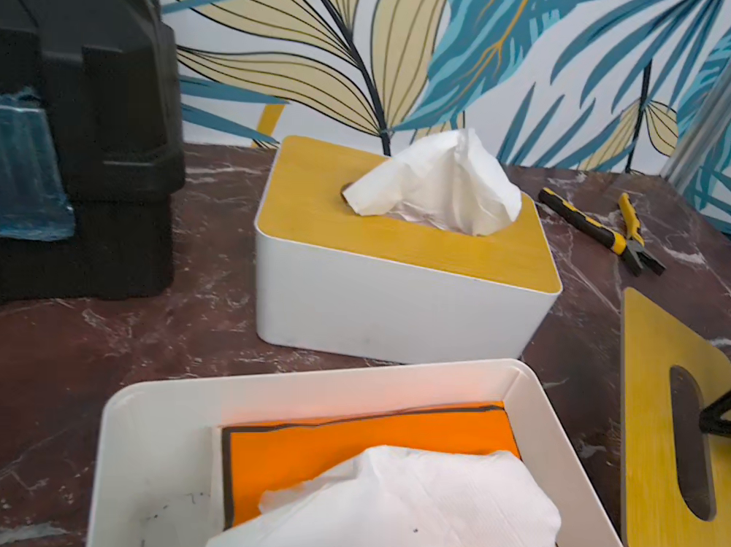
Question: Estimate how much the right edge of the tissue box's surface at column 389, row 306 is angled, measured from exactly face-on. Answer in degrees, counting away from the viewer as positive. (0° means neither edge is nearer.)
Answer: -1

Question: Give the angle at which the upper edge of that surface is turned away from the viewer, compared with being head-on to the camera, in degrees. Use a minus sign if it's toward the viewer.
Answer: -46

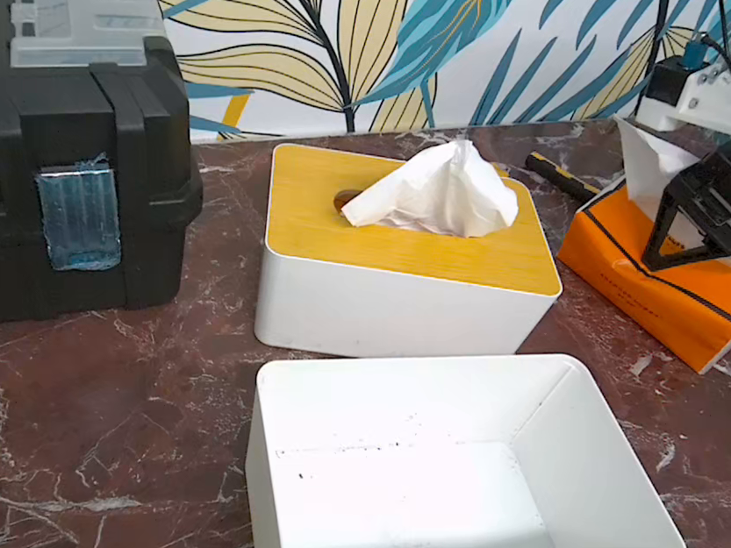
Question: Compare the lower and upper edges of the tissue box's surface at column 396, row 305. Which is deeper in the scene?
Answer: lower

